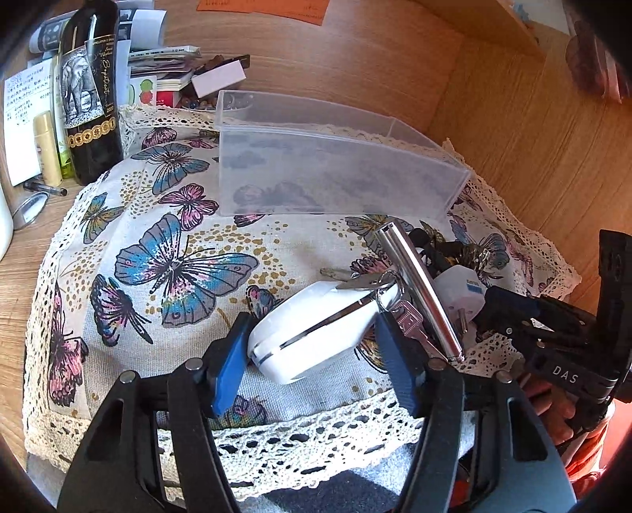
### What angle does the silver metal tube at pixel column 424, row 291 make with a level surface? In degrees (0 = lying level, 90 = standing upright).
34°.

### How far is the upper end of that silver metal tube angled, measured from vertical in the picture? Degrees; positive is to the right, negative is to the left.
-27

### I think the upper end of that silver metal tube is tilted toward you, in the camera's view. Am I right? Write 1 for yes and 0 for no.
1

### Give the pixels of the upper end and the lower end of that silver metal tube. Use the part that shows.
column 386, row 223 and column 456, row 361

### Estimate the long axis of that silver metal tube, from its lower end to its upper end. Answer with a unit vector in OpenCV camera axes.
x=-0.58, y=-0.78, z=-0.25

